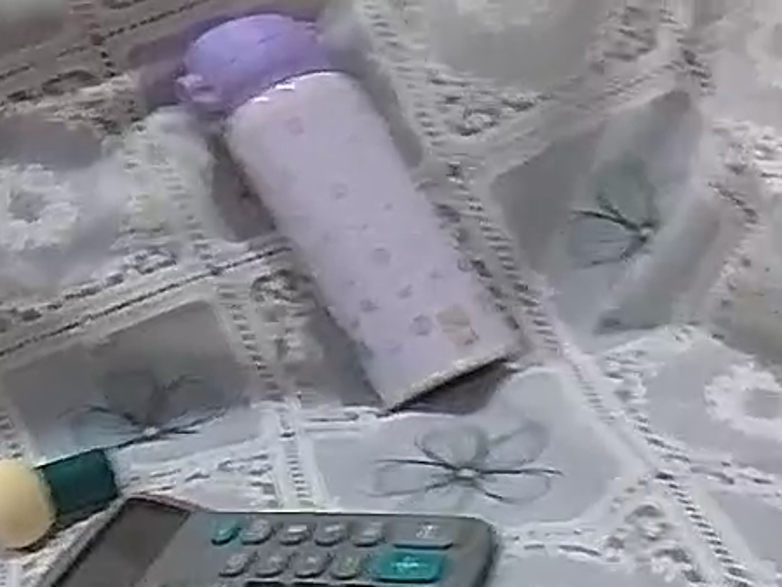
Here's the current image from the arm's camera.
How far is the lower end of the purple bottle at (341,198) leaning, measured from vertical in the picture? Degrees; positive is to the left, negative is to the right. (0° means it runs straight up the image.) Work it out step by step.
Ends: lower (451,382); upper (221,21)
Result: -33
